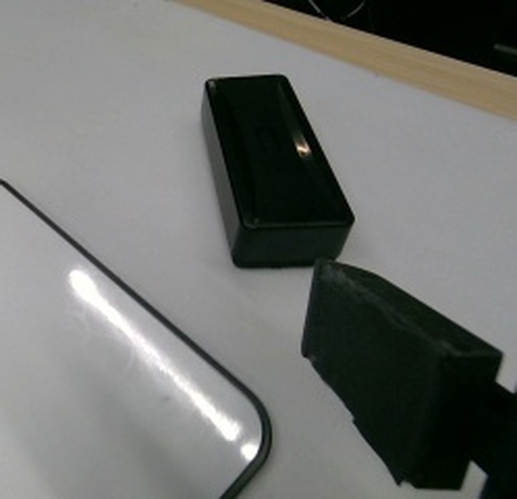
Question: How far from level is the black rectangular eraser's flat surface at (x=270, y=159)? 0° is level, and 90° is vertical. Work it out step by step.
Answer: Normal (right, down, forward): x=0.15, y=-0.63, z=-0.76
Up: x=0.17, y=-0.65, z=-0.74
Result: 2 degrees

